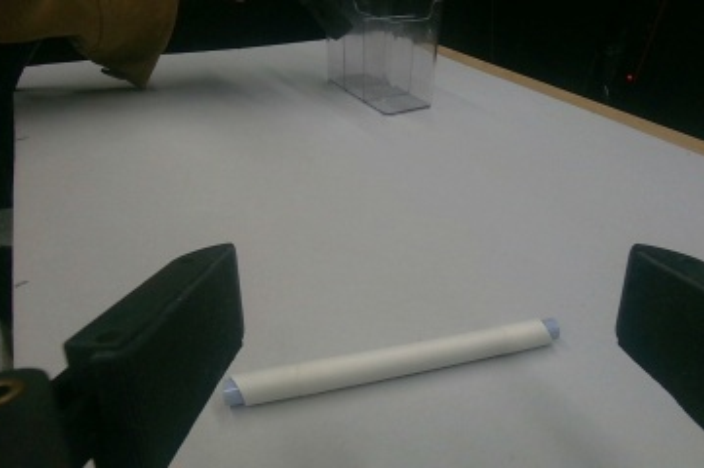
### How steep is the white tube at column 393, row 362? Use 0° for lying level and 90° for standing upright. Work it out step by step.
Ends: left column 223, row 395; right column 559, row 330
Axis, right to left (right, down, forward): [-0.98, 0.12, -0.16]
Up: [0.01, -0.80, -0.60]
Result: 0°.

